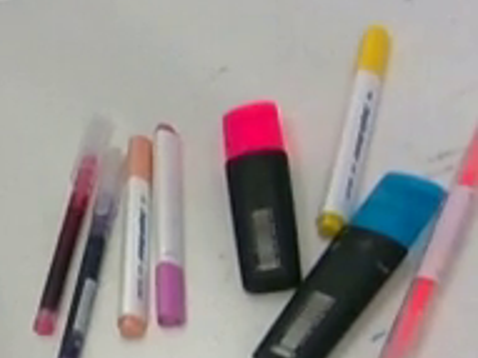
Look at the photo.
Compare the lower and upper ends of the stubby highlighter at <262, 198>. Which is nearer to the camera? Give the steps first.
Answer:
Ends: upper <249, 103>; lower <275, 292>
Axis, lower to upper (right, down, forward): (-0.10, -0.80, 0.59)
Result: the lower end
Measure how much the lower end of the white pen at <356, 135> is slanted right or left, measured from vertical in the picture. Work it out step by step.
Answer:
Ends: lower <331, 240>; upper <382, 26>
Result: left by 13 degrees
